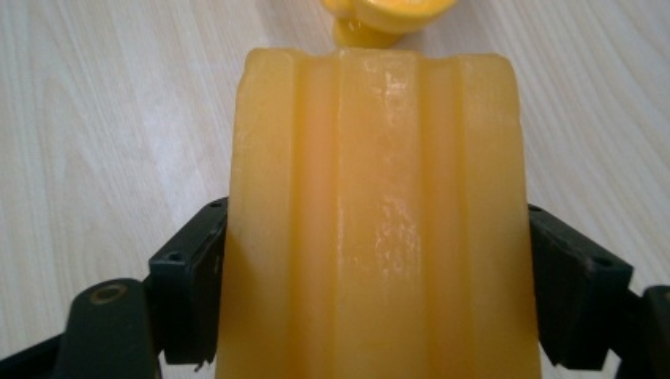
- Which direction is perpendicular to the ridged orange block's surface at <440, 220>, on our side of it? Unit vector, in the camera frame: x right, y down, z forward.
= (-0.01, -0.16, -0.99)
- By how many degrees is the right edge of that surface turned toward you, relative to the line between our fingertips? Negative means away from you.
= 1
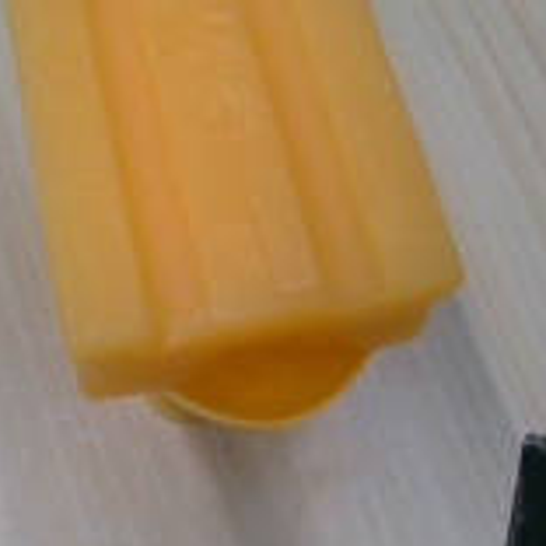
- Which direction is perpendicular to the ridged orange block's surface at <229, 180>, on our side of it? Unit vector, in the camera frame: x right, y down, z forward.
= (0.15, -0.45, -0.88)
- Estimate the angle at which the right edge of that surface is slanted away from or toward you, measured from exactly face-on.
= Away from me by 6 degrees
